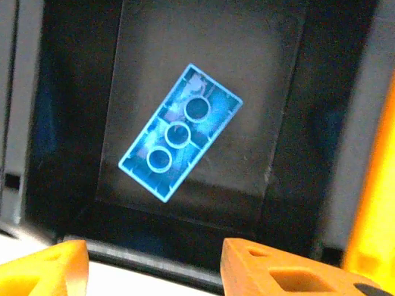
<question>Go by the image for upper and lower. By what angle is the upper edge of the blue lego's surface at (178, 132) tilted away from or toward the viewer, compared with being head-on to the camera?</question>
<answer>5 degrees toward</answer>
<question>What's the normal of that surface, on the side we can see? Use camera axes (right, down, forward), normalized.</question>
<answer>x=-0.05, y=0.14, z=-0.99</answer>
